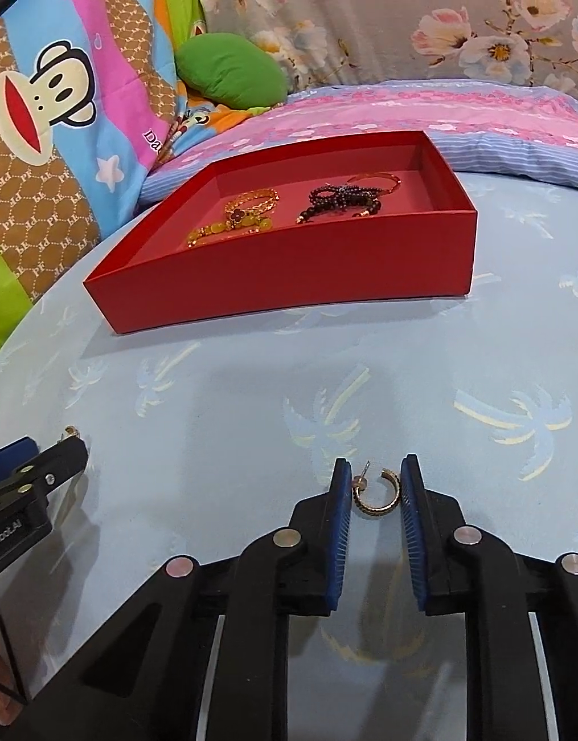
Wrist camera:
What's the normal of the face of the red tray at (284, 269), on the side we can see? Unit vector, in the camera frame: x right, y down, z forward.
[-0.14, 0.78, -0.61]
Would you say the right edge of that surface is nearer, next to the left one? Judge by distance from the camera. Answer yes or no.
Yes.
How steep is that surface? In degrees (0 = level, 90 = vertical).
88°.
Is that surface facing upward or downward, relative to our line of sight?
Down.
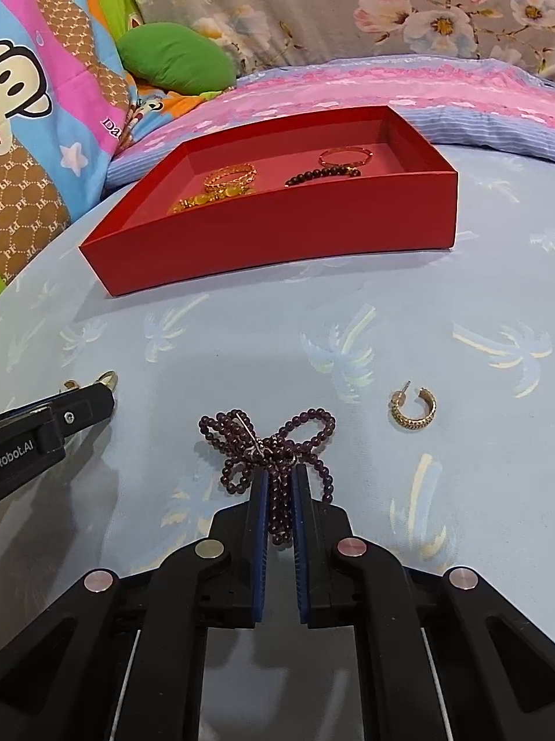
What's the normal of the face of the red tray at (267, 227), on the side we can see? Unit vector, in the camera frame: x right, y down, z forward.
[-0.08, 0.81, -0.59]
